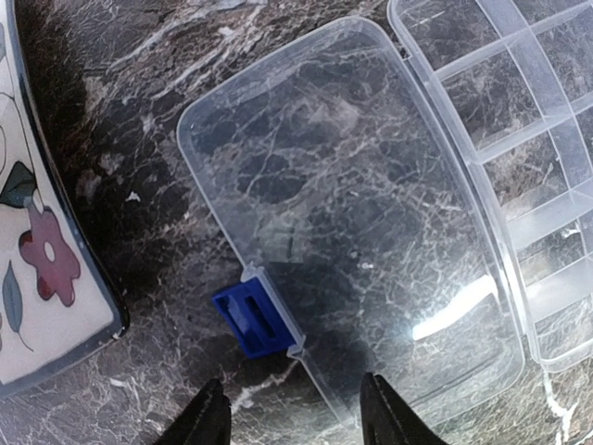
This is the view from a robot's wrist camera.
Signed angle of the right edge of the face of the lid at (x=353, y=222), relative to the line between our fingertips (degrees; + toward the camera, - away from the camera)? 6
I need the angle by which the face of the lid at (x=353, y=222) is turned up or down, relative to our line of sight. down by 7°
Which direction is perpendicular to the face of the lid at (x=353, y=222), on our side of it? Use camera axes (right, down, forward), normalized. x=-0.09, y=0.13, z=-0.99
